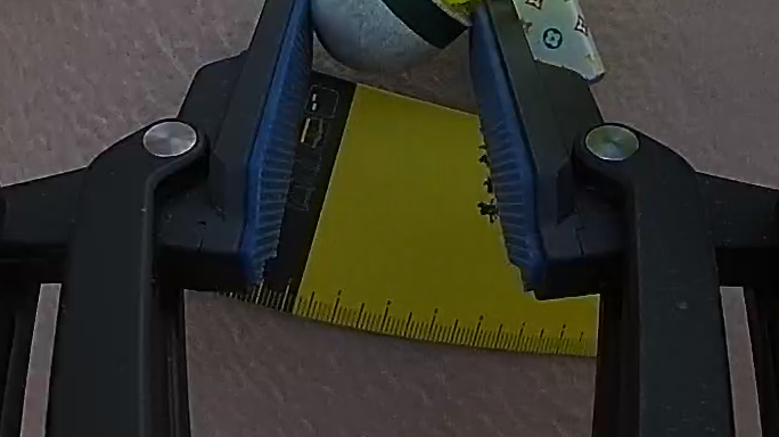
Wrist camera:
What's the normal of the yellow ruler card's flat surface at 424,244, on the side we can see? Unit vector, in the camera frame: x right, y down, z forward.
(0.24, 0.09, -0.97)
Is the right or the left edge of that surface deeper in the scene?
Right
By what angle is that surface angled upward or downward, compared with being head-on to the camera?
Down by 7 deg
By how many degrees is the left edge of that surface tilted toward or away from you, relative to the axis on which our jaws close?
Toward by 13 deg
